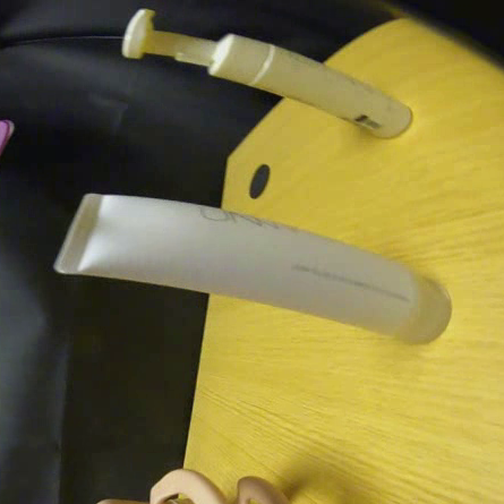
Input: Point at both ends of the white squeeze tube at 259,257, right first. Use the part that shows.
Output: 446,324 and 61,224
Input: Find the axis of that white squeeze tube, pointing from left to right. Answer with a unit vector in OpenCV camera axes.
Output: (0.92, 0.26, 0.28)
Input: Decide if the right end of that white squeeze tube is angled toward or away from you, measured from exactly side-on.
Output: away
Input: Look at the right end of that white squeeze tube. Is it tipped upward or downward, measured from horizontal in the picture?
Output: down
